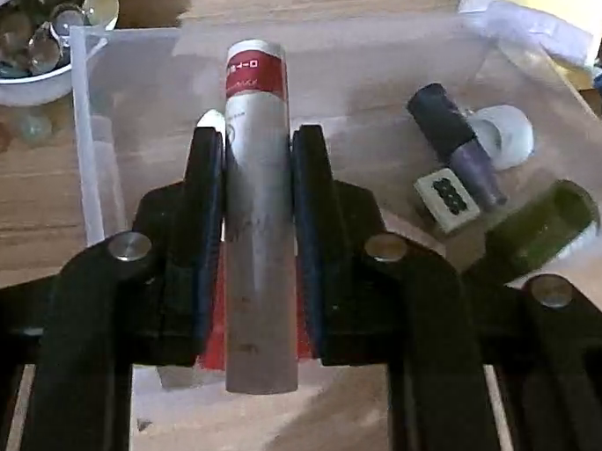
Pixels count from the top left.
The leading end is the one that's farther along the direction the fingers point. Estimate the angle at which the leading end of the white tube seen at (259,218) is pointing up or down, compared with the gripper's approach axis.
40° up
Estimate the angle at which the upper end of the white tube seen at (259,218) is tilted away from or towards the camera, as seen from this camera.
14° away
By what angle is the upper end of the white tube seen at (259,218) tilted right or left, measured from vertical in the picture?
2° left
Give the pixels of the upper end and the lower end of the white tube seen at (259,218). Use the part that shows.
(254,39) and (264,394)
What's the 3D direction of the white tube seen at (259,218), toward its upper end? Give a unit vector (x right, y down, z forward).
x=-0.05, y=-0.98, z=0.20
